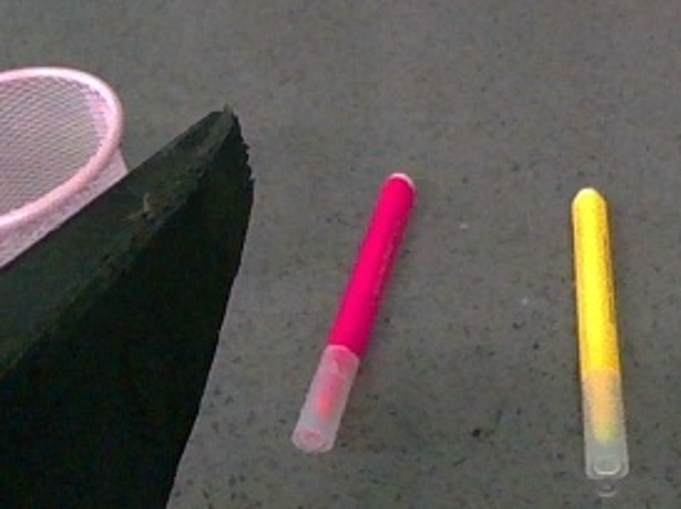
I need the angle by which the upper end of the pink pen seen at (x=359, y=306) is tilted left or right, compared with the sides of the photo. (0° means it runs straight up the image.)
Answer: Right by 19 deg
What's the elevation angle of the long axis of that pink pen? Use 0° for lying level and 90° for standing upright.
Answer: 0 deg
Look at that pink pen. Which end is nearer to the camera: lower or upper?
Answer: The lower end
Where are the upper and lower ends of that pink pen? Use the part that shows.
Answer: (x=405, y=175) and (x=308, y=451)
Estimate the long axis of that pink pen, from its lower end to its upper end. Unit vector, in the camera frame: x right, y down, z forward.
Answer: x=0.27, y=-0.73, z=0.63
